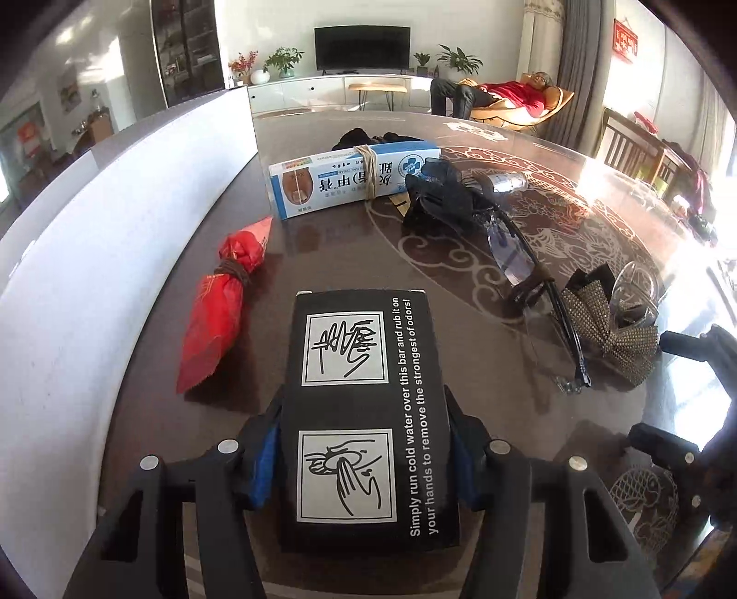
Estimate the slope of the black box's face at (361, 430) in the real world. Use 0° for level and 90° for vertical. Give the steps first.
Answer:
Normal (right, down, forward): [0.01, -0.64, -0.77]
Up: [0.01, -0.64, -0.77]
Result: 1°
